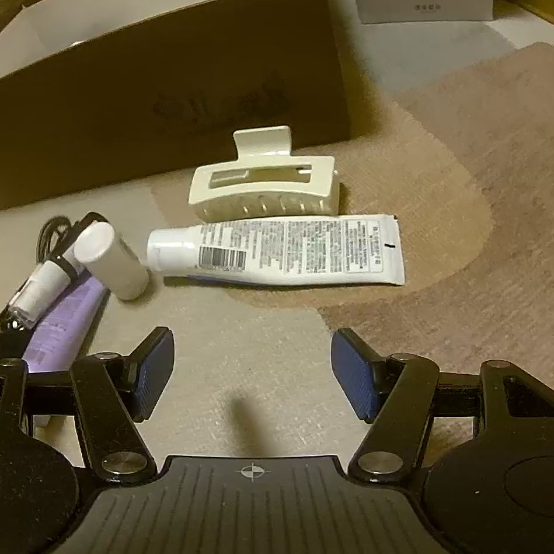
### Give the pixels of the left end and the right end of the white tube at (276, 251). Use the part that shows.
(146, 251) and (405, 250)

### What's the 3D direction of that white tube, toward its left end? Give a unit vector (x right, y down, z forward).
(-1.00, 0.00, 0.03)

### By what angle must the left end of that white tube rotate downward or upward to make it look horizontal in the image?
0 deg

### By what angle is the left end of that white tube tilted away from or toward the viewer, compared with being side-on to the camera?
2 deg away

